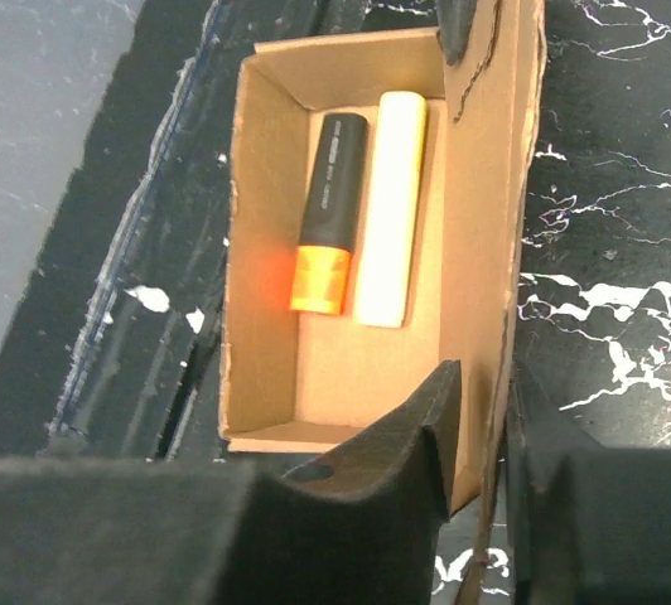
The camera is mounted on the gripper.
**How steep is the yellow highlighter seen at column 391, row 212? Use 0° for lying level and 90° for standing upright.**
7°

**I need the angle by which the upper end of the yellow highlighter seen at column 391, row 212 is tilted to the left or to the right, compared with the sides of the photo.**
right by 8°

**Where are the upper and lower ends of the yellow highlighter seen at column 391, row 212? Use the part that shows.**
column 408, row 91 and column 375, row 326

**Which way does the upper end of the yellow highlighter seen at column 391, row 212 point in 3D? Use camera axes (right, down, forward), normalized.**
[0.13, -0.99, 0.03]

